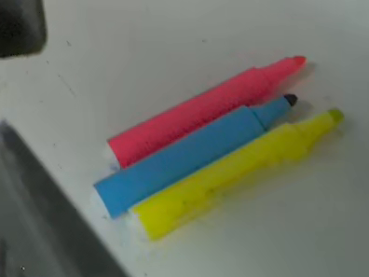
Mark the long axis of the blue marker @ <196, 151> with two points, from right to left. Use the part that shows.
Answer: <296, 98> and <102, 200>
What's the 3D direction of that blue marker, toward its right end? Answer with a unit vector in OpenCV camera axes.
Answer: x=0.84, y=-0.50, z=0.22
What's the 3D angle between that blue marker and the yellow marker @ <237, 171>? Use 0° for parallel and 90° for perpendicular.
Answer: 1°
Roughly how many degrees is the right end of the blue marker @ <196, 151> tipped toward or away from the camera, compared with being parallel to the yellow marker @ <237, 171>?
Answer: 0°
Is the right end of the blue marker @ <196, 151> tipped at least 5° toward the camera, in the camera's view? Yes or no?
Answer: no
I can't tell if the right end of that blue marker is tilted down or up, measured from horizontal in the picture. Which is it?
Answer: up
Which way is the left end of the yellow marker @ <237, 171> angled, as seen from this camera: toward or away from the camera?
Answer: toward
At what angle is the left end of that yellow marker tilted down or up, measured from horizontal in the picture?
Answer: down by 29°
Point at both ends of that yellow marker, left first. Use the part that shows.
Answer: <139, 224> and <342, 113>
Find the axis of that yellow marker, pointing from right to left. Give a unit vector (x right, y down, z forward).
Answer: x=-0.83, y=0.51, z=-0.23
